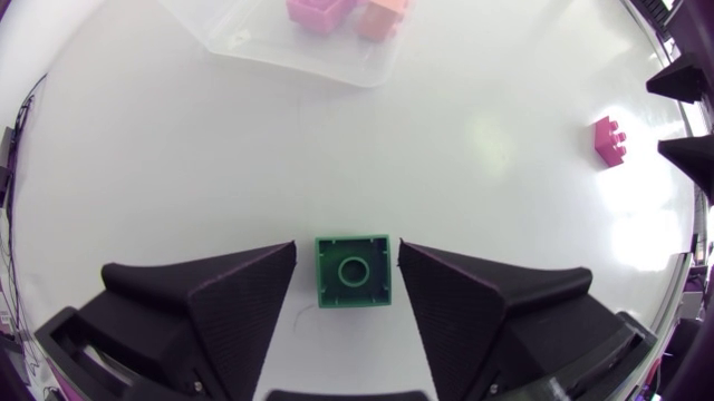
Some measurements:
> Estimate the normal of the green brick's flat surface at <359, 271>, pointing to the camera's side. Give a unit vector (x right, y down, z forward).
(0.03, -0.03, -1.00)
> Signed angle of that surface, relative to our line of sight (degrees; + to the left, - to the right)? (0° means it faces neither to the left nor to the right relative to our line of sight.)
-2
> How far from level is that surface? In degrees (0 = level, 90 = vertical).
5°
